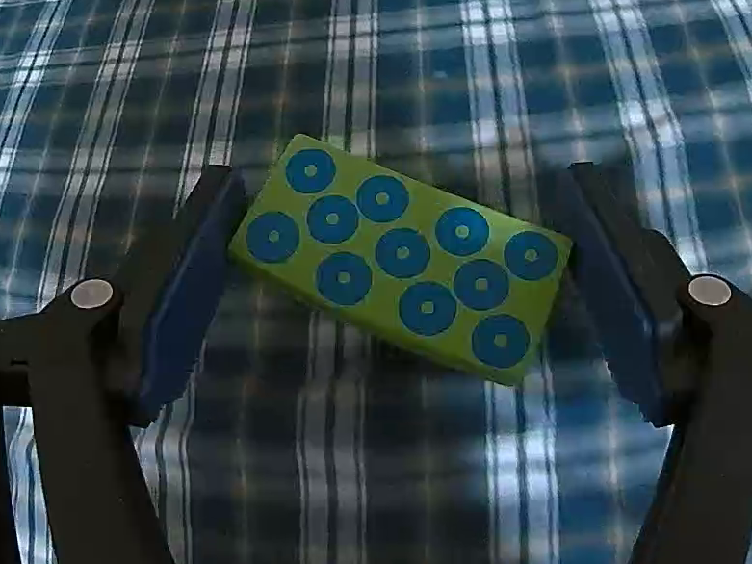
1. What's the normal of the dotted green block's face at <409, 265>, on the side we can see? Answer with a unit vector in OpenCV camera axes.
[-0.06, -0.23, -0.97]
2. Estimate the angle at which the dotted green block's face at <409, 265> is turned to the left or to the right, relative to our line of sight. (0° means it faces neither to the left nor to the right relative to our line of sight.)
1 deg left.
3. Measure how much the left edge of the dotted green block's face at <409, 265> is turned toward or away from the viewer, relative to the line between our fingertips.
1 deg away.
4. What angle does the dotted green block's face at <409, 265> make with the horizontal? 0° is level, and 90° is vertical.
6 deg.
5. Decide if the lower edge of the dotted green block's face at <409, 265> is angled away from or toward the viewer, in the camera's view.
Toward.
